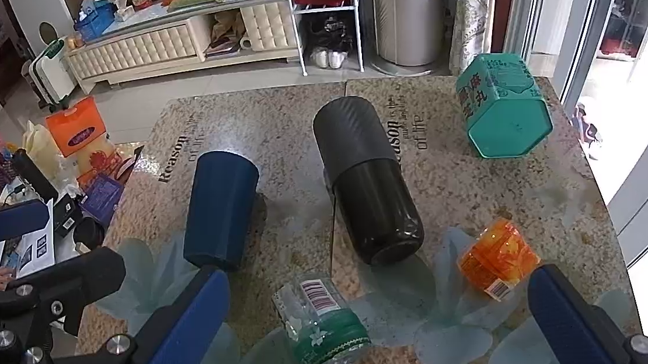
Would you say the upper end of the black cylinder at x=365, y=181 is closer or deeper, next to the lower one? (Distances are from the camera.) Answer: deeper
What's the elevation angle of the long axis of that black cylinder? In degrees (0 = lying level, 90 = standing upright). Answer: 8°
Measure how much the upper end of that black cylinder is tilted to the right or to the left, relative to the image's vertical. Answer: to the left by 20°
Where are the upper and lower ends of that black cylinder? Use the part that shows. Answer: x=336, y=99 and x=396, y=262
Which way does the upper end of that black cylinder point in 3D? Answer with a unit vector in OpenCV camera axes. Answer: [-0.25, -0.83, 0.49]
